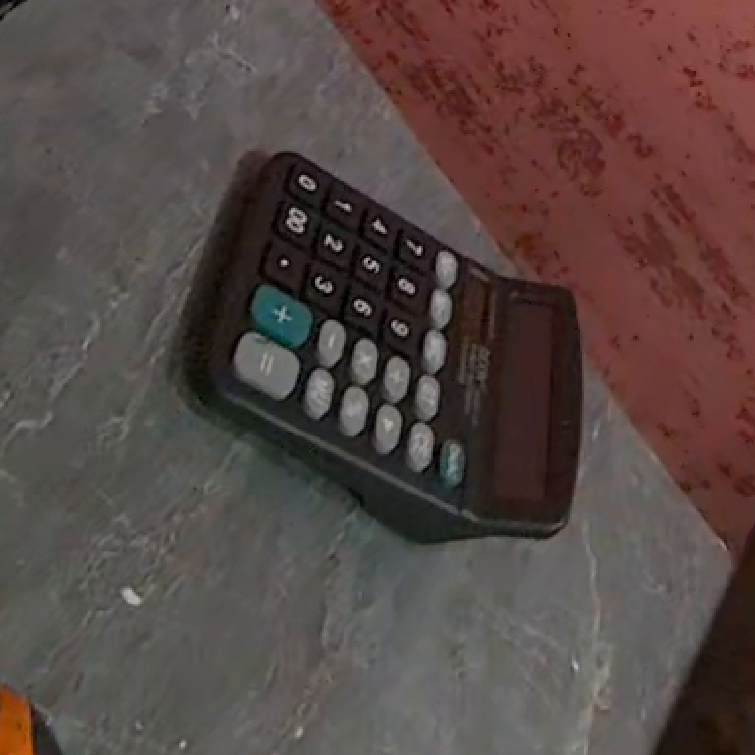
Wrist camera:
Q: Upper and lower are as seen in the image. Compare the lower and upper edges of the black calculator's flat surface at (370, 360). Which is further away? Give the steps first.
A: Normal (right, down, forward): x=0.57, y=-0.54, z=-0.62
Result: upper
